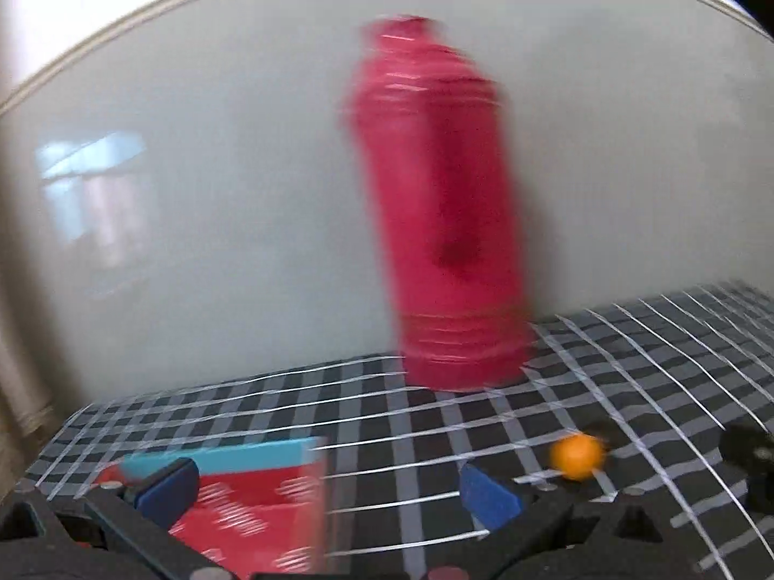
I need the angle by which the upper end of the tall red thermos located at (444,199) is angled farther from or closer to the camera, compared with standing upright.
0 deg
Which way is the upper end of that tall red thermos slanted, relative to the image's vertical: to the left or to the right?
to the left
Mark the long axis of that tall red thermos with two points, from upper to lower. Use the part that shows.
(394,17) and (472,390)
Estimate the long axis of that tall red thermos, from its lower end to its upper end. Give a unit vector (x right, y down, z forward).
x=-0.20, y=-0.94, z=-0.28
